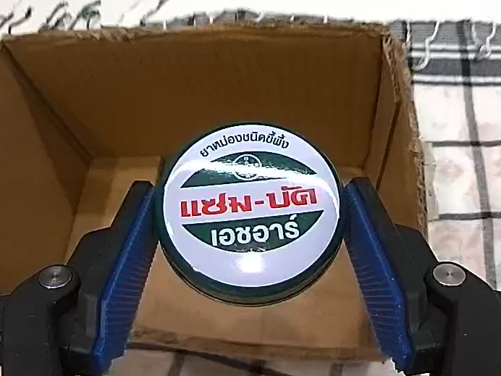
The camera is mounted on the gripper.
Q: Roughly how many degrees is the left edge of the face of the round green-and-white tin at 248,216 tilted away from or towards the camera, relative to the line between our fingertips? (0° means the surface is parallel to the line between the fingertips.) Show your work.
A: Normal (right, down, forward): [-0.01, -0.40, -0.92]
Line between the fingertips: [1.00, 0.00, 0.01]
Result: 1° away.
